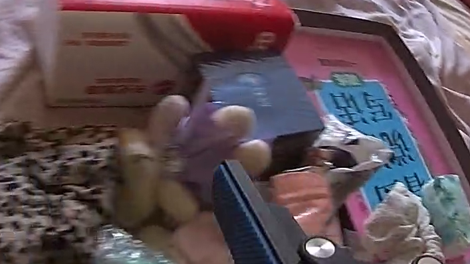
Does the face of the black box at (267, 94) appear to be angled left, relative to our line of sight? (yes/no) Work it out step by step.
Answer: Normal (right, down, forward): [0.34, -0.59, -0.73]
Result: no
